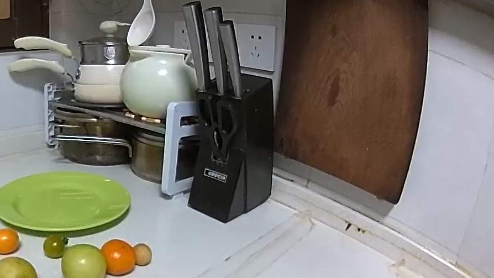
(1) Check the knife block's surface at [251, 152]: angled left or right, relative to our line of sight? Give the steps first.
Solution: Normal (right, down, forward): (0.87, 0.23, -0.44)
Result: right
